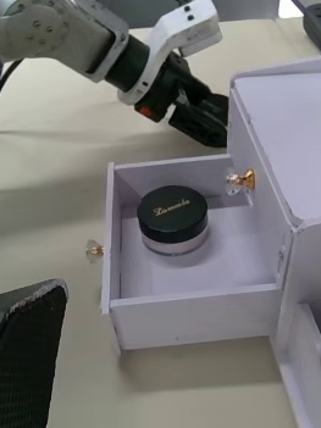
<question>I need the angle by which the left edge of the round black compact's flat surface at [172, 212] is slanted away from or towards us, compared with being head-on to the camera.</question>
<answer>away from us by 6 degrees</answer>
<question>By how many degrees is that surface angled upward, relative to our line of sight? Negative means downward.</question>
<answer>44</answer>
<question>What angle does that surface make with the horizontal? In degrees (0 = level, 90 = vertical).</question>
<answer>4 degrees</answer>
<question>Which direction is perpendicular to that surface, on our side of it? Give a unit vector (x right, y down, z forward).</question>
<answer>x=-0.10, y=-0.70, z=-0.71</answer>
